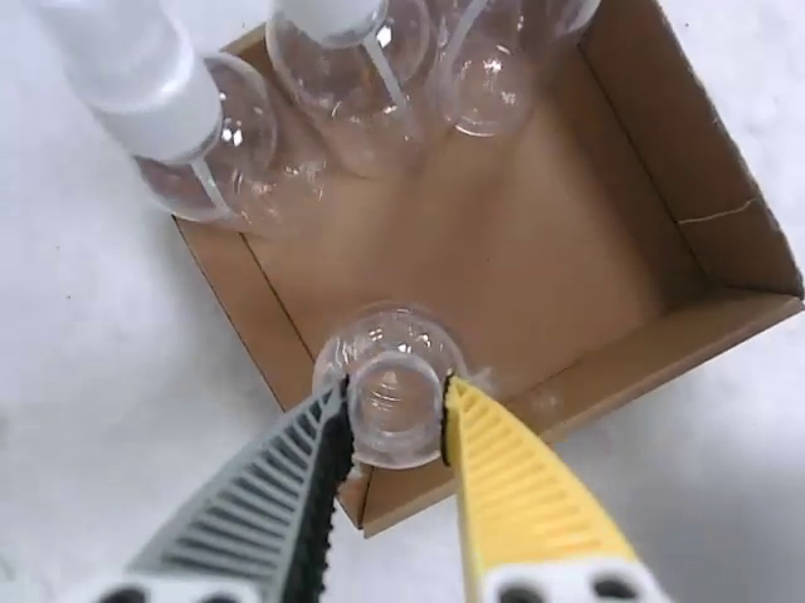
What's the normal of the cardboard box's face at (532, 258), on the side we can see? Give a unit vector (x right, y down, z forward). x=-0.01, y=0.00, z=-1.00
